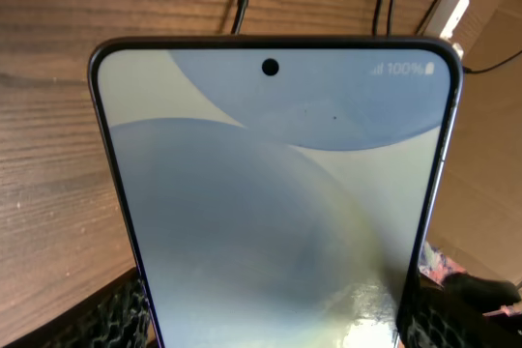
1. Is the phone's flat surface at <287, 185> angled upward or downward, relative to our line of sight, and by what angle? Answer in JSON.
{"direction": "down", "degrees": 28}
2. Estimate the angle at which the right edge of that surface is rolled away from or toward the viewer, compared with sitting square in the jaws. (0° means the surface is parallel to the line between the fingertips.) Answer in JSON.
{"direction": "toward", "degrees": 3}
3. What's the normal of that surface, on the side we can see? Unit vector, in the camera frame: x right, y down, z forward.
(-0.11, 0.43, -0.89)
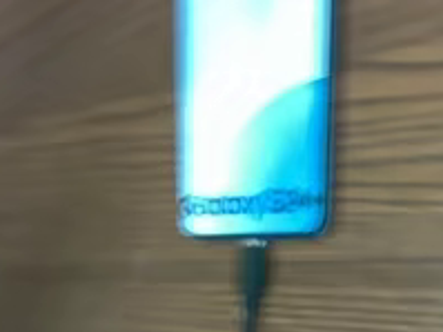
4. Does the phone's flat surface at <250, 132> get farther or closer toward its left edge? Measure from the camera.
Farther.
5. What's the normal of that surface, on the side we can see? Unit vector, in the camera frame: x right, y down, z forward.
(-0.70, -0.17, -0.69)
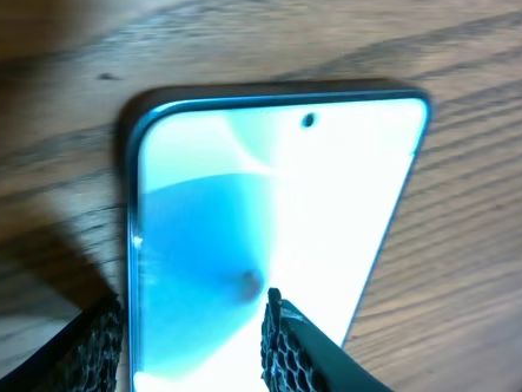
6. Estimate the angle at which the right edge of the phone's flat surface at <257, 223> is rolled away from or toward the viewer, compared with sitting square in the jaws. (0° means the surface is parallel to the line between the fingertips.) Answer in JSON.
{"direction": "away", "degrees": 21}
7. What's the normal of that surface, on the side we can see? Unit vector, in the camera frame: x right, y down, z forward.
(0.48, 0.50, -0.72)
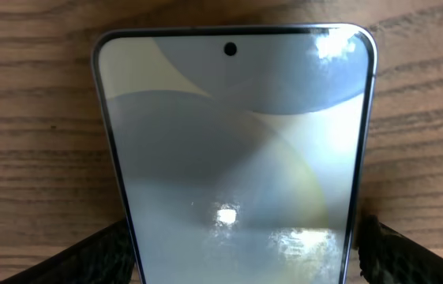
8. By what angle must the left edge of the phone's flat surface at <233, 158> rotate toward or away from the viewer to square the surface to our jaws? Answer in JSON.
{"turn": "toward", "degrees": 2}
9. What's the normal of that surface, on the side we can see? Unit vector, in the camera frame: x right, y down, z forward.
(-0.14, 0.33, -0.93)
